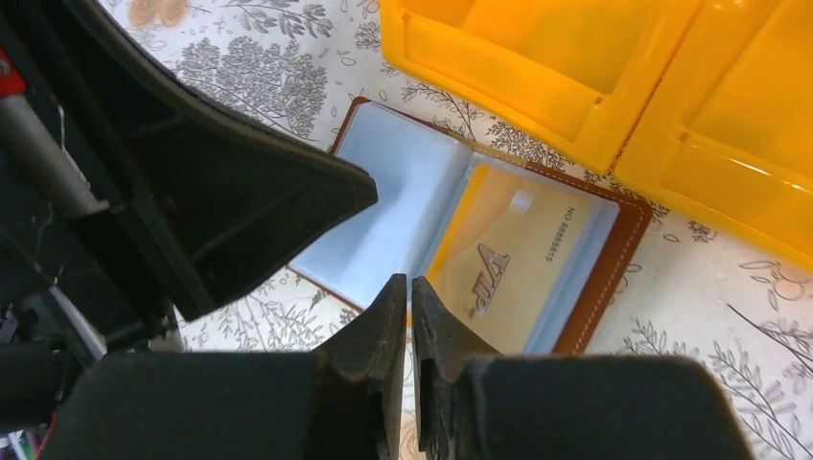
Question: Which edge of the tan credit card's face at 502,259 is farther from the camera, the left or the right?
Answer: Left.

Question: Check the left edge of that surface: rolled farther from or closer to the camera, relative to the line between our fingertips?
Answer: Farther.

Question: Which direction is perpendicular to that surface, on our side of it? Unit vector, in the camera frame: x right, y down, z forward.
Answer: x=-0.40, y=-0.15, z=-0.90

